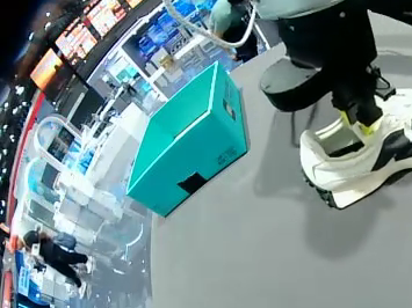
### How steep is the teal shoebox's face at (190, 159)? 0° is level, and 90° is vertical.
90°.

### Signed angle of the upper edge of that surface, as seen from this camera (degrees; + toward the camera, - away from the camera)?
37

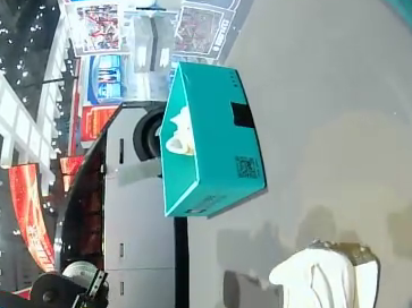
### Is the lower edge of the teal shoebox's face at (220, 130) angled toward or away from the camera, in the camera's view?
Toward.

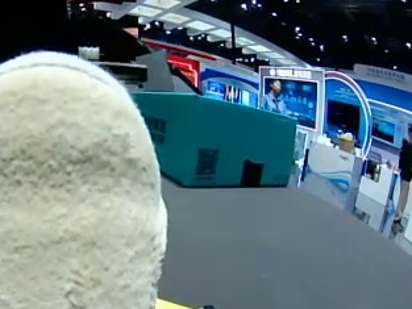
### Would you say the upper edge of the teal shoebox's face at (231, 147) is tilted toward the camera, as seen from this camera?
Yes.

